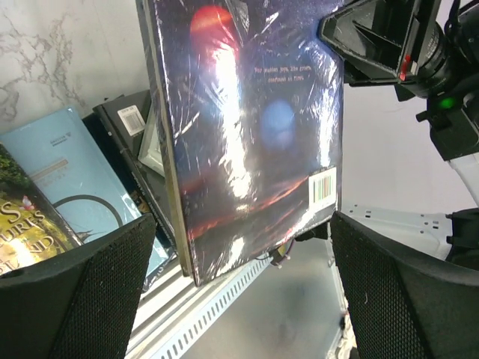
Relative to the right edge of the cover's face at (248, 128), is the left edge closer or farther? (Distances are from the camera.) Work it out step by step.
Normal (right, down, forward): x=0.60, y=0.15, z=-0.79
Result: Closer.
